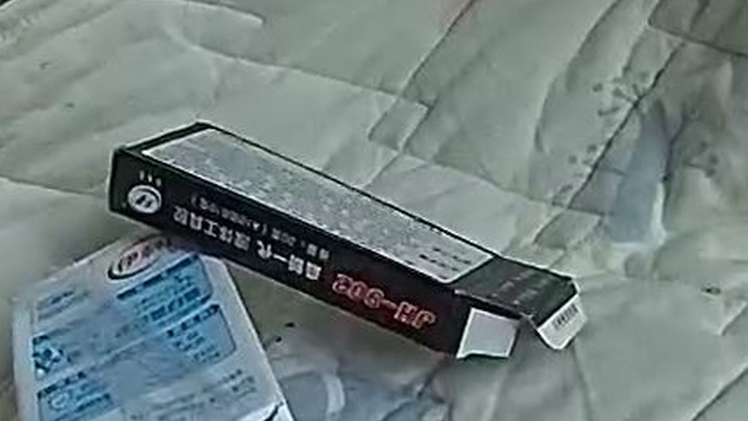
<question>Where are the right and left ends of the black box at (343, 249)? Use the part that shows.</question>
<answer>(570, 354) and (116, 149)</answer>
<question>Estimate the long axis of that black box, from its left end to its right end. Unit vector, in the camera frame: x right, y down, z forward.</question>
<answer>(0.86, 0.39, -0.34)</answer>
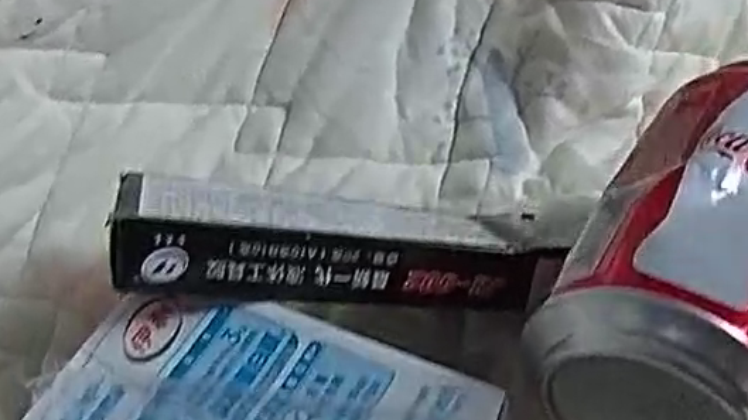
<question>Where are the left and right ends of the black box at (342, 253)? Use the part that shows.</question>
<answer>(108, 233) and (579, 272)</answer>
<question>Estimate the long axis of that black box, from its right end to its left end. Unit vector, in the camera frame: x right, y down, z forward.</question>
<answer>(-0.97, -0.10, -0.21)</answer>
